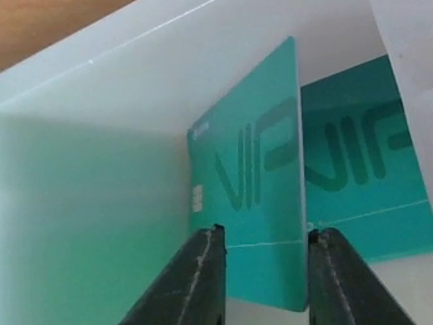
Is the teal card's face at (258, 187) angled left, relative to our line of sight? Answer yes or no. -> Yes.
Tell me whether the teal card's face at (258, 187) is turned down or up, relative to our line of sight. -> Up.
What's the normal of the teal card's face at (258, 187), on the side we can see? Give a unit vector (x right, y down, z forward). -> (-0.95, -0.11, -0.31)
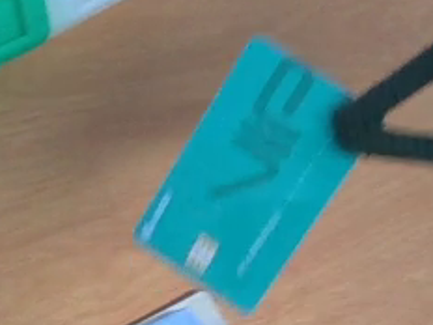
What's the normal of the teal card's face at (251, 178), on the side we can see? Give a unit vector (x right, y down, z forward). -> (-0.04, -0.02, -1.00)
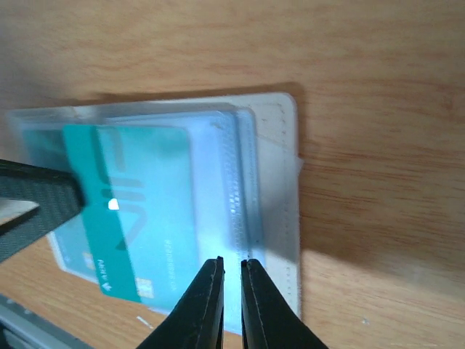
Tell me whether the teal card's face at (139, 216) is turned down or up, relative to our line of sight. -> Down.
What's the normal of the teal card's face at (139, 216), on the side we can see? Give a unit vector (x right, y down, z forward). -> (-0.32, 0.34, -0.88)
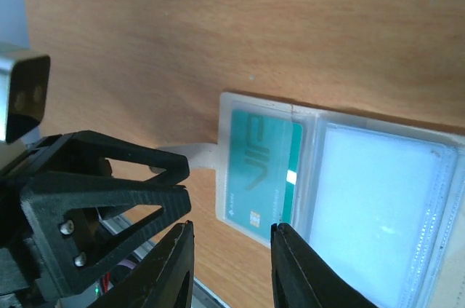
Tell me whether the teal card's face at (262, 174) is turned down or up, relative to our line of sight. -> Down.
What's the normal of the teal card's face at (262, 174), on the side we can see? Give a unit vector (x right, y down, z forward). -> (-0.67, 0.21, -0.71)
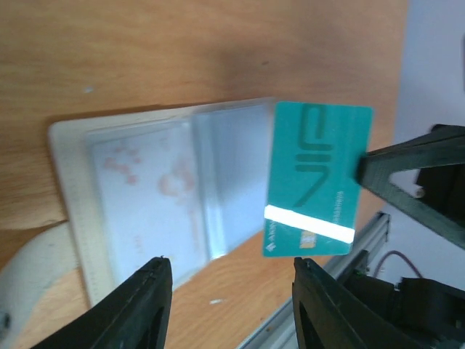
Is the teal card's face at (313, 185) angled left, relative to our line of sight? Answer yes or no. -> No.
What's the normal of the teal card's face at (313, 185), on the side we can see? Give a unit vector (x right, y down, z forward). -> (0.17, 0.23, -0.96)
